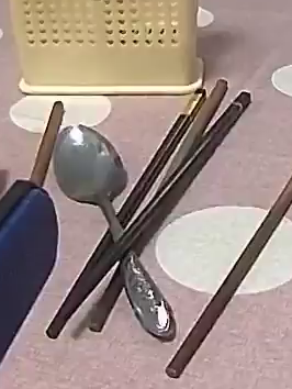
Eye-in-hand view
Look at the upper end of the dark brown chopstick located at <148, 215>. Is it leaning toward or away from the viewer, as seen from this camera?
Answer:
away from the viewer
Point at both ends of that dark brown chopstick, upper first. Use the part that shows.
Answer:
<252, 96> and <45, 333>
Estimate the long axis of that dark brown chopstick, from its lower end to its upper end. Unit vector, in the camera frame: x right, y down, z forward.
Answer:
[0.47, -0.51, 0.73]
